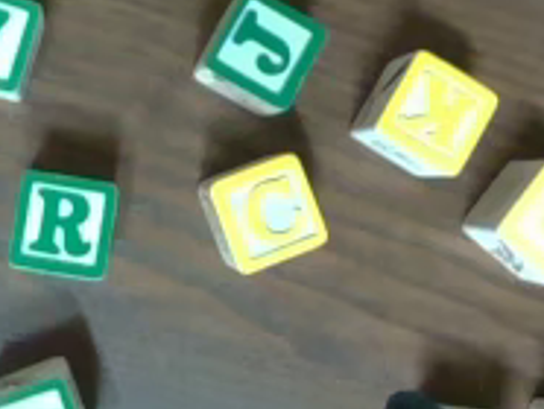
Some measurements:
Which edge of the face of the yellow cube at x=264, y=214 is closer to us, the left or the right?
The left edge

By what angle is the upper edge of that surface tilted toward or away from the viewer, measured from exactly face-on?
Toward the viewer by 3 deg

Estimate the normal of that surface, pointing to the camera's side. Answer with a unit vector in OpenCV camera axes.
[0.19, 0.04, -0.98]

